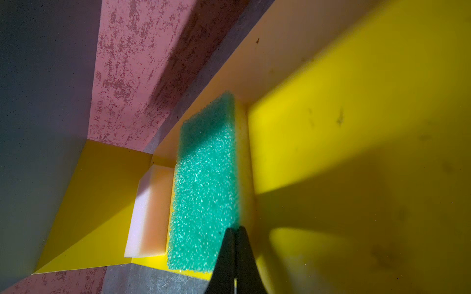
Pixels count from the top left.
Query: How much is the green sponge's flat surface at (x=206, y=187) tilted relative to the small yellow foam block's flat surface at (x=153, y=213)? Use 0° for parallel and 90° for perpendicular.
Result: 80 degrees
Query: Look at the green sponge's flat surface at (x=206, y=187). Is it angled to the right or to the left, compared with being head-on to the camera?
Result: left
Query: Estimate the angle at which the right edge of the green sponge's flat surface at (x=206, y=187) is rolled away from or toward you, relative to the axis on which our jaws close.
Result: toward by 42 degrees
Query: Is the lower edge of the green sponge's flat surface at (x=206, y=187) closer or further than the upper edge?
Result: closer
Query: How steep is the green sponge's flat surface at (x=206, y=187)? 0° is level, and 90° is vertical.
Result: 11 degrees
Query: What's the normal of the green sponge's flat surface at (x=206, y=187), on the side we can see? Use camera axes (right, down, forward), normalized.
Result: (-0.65, -0.28, -0.71)
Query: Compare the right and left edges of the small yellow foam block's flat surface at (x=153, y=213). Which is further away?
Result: right
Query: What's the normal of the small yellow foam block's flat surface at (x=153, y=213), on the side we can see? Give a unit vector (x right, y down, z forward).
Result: (0.63, -0.38, -0.68)
